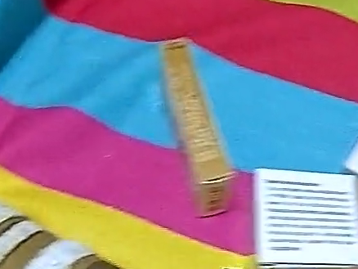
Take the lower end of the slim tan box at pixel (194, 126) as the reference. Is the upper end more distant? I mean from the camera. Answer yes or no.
yes

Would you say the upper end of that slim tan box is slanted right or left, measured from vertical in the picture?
left

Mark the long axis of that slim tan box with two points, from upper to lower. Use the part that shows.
(171, 39) and (222, 212)

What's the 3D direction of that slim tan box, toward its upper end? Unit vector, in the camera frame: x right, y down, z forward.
(-0.24, -0.81, 0.53)

